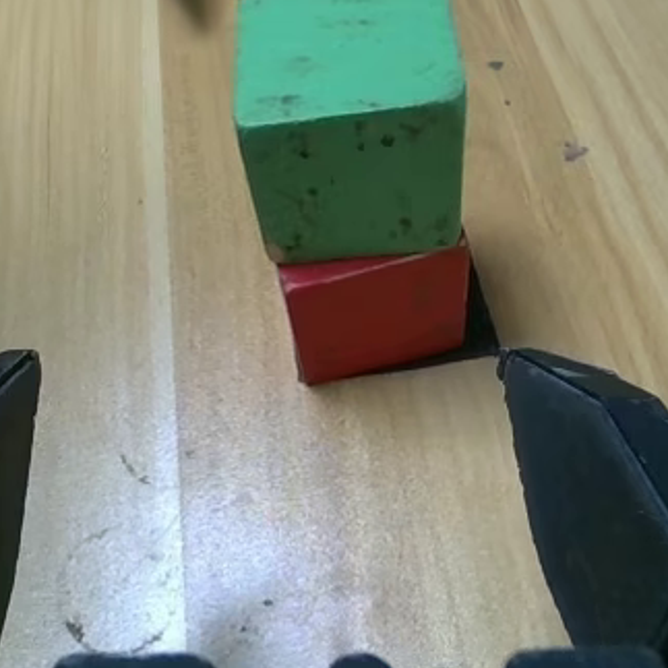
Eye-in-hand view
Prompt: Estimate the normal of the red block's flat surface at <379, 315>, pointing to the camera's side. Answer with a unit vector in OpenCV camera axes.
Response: [0.23, 0.76, -0.61]

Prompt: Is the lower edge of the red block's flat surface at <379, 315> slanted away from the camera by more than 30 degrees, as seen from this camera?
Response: yes

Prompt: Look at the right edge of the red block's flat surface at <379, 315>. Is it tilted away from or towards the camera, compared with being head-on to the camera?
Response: away

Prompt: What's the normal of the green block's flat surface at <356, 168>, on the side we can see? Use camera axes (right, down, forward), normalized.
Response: [0.06, 0.83, -0.56]

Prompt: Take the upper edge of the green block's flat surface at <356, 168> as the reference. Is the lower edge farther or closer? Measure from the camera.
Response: farther

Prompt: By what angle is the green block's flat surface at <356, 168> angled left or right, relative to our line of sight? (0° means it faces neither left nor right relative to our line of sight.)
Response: right by 7 degrees

